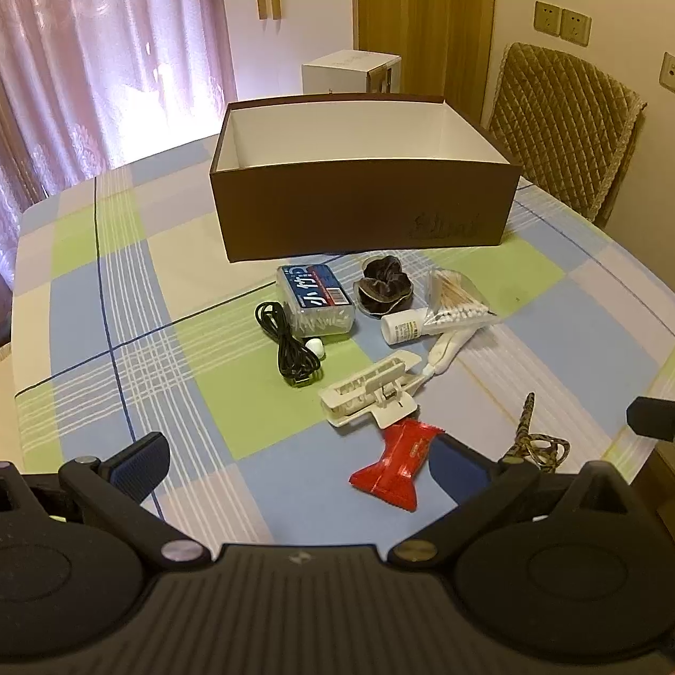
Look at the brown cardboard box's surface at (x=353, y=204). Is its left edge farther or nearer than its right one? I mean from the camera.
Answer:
Nearer.
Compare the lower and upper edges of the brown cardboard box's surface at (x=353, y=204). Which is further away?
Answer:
Lower.
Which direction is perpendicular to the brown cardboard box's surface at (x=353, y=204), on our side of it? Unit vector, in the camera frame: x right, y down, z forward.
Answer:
x=0.12, y=0.78, z=-0.62
